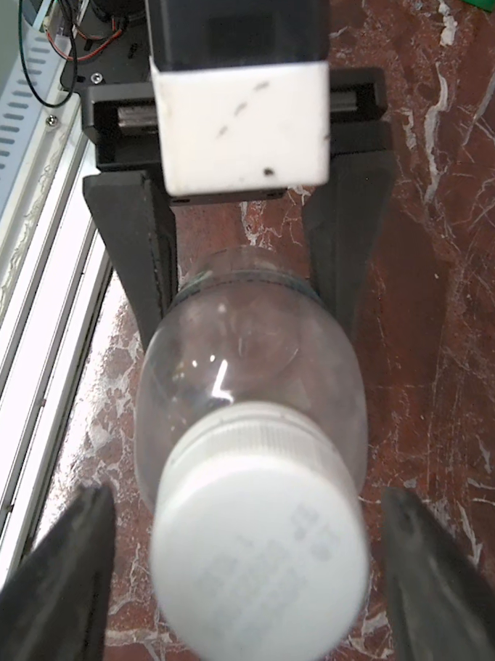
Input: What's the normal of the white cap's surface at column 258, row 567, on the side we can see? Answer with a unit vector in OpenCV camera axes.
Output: [0.00, 0.29, -0.96]
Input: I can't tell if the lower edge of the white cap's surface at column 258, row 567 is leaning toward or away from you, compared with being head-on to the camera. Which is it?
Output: Away.
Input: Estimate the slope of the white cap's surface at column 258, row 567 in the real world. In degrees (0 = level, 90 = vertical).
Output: 27 degrees.
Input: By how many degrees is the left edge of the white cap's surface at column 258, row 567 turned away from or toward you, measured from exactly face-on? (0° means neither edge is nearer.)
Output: 1 degree toward.
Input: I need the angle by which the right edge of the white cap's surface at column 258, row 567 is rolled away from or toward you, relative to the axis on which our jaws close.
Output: 0 degrees.
